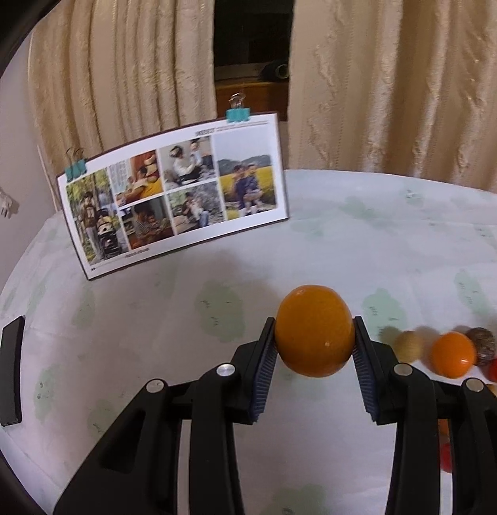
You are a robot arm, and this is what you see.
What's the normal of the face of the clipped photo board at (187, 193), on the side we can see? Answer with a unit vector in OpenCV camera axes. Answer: [0.22, 0.37, -0.90]
